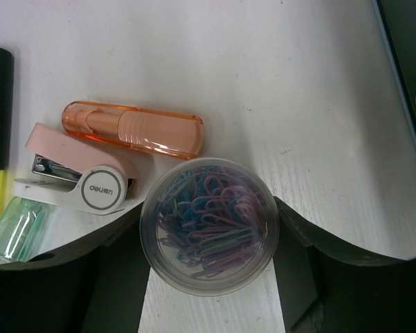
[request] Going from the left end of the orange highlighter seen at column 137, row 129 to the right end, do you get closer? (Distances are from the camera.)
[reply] Yes.
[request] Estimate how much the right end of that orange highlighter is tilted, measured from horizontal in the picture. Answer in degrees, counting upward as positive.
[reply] -9
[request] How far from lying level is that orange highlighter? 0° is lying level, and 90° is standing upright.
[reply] 1°.
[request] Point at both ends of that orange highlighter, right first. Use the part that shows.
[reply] column 203, row 140 and column 61, row 116
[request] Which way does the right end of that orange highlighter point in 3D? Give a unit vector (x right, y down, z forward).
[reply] [0.98, 0.17, -0.08]
